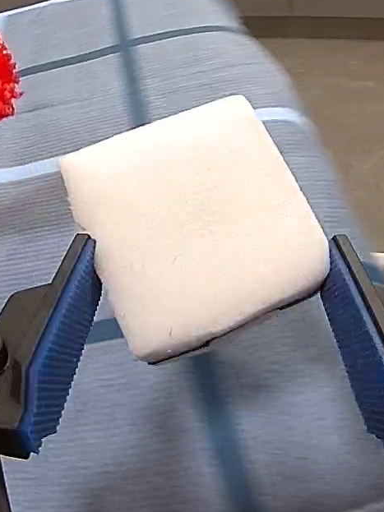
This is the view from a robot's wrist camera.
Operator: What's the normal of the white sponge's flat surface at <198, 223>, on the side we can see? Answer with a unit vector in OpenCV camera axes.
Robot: (-0.09, -0.34, -0.94)
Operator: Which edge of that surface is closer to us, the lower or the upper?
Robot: Lower
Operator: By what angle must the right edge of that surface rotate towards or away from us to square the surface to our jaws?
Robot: Turn it away from us by 4°
